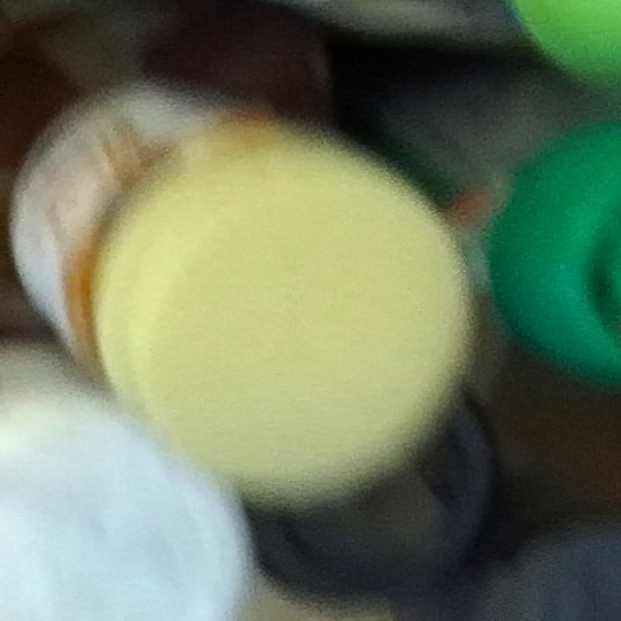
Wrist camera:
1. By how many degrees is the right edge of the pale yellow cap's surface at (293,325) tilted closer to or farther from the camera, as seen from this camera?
18° farther
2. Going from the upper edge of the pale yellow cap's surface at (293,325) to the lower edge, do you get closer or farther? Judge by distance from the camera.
Farther
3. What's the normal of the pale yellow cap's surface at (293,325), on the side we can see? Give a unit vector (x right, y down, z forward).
(0.30, 0.31, -0.90)
